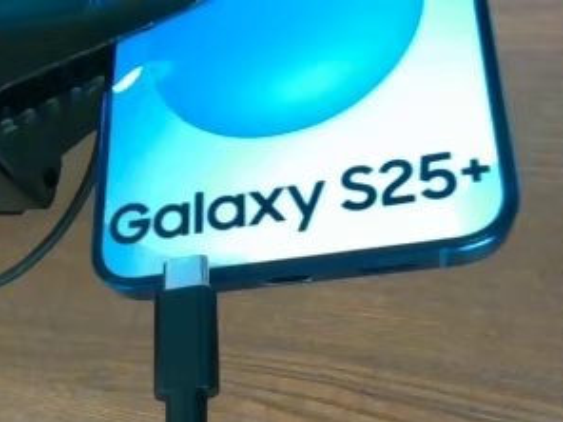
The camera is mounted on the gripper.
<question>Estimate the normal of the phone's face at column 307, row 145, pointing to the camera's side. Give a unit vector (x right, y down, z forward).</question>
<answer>x=-0.19, y=-0.45, z=-0.87</answer>
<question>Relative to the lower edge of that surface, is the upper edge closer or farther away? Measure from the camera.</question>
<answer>Farther away</answer>
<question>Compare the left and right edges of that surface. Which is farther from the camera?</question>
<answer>Left</answer>
